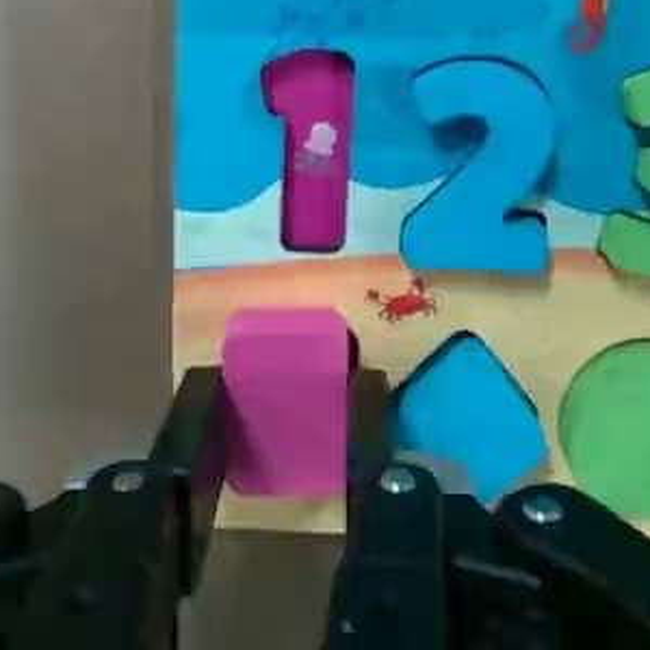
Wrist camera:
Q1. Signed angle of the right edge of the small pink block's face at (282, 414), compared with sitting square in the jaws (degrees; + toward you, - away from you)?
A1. -3

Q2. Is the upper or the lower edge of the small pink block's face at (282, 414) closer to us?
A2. Upper.

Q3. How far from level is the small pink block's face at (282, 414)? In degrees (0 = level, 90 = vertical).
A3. 4 deg.

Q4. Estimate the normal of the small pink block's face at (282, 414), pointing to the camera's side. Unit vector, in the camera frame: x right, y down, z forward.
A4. (0.03, 0.33, -0.94)

